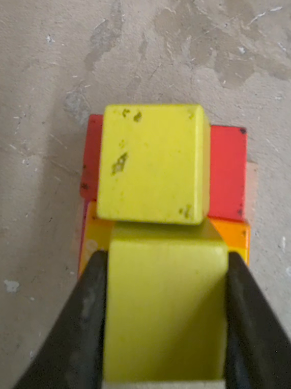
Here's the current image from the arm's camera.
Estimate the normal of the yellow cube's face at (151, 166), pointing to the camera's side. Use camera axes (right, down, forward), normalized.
[-0.25, 0.08, -0.96]

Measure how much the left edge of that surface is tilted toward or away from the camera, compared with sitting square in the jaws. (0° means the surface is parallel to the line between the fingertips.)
12° away

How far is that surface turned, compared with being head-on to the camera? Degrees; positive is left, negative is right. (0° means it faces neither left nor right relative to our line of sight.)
14

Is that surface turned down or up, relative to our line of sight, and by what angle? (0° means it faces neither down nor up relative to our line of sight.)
1° down

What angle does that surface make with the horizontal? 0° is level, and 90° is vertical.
1°

